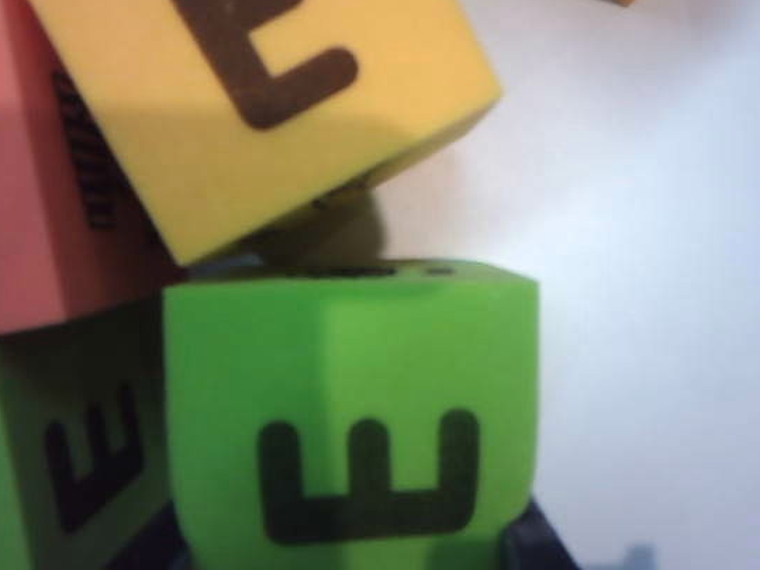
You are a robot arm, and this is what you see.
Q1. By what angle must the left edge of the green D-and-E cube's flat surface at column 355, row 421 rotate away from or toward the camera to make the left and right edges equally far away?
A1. 0°.

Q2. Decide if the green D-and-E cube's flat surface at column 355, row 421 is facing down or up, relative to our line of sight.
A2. Down.

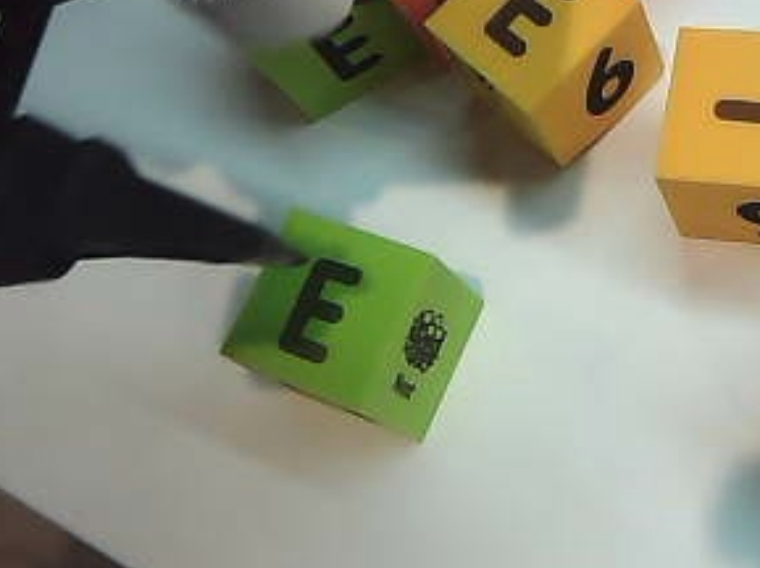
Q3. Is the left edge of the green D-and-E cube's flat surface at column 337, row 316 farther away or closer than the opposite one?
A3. Farther away.

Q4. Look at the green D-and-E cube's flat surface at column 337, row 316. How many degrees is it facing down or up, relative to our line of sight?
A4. Up by 19°.

